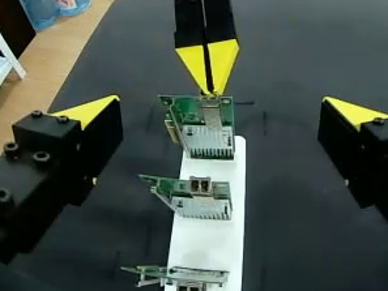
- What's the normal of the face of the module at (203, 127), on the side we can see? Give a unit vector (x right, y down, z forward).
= (-0.14, 0.89, -0.44)
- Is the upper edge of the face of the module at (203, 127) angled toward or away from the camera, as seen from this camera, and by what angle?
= 60 deg toward the camera.
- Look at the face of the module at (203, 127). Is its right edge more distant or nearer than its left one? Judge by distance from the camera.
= Nearer.
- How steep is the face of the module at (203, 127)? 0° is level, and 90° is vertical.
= 87 deg.
